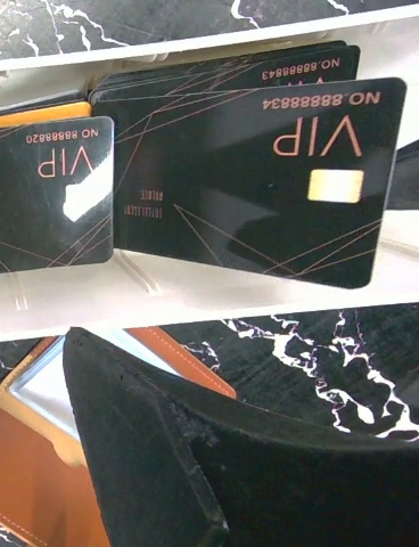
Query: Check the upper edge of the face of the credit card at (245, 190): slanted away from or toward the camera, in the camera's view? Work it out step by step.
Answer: Normal (right, down, forward): (-0.12, 0.31, -0.94)
Result: Toward.
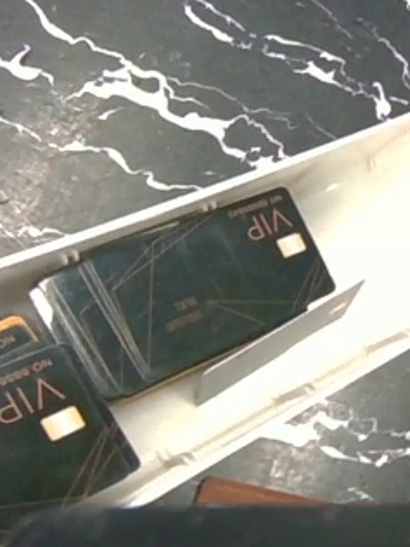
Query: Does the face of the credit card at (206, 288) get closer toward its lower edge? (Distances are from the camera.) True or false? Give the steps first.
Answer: Normal (right, down, forward): (0.19, -0.20, -0.96)
Result: True.
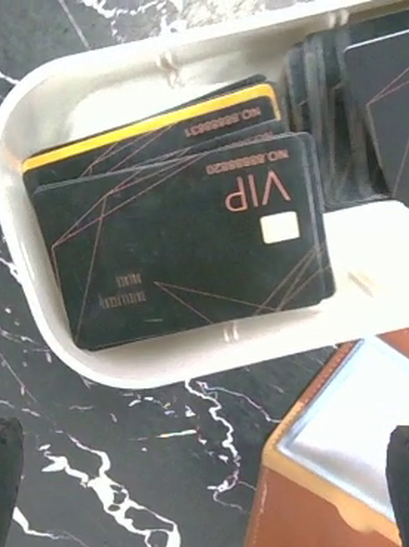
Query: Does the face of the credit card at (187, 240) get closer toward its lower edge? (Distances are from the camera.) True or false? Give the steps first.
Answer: Normal (right, down, forward): (-0.01, 0.21, -0.98)
Result: False.
